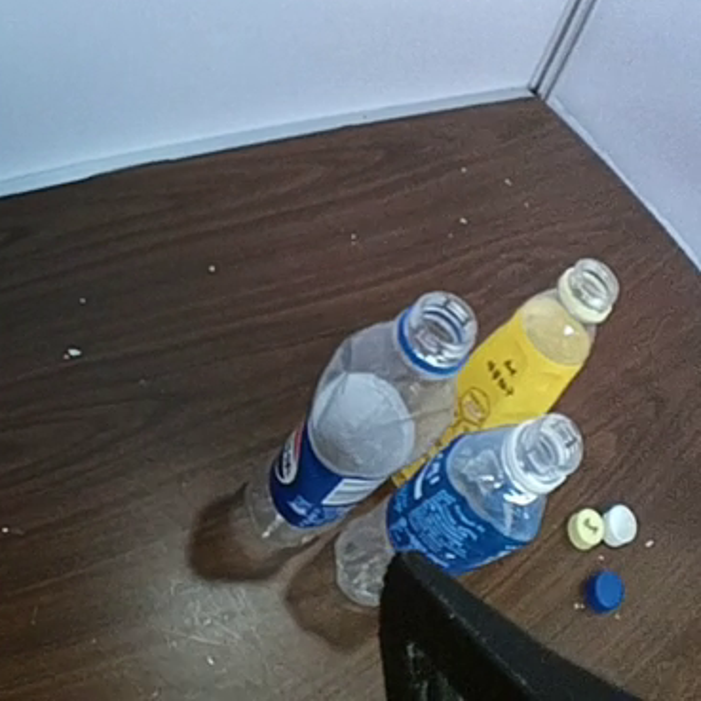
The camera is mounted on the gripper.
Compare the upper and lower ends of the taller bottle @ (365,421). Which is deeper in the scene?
The lower end.
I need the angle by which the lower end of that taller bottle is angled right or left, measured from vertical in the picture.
Left by 40°.
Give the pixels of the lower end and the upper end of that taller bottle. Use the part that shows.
(262,537) and (460,298)
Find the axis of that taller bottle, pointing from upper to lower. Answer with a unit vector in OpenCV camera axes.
(-0.42, 0.61, 0.67)
